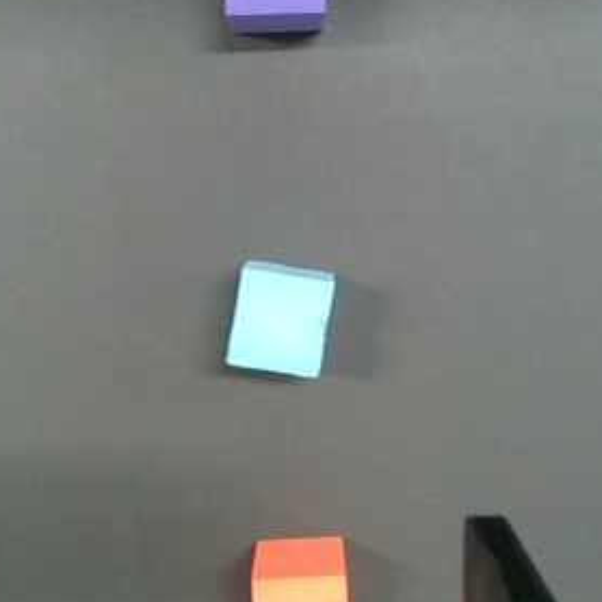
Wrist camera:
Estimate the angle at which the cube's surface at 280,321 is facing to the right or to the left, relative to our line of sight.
3° to the left
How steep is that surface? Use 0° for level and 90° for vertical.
1°
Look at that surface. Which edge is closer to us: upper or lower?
the upper edge
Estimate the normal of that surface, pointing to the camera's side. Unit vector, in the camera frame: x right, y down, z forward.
[-0.02, 0.12, -0.99]
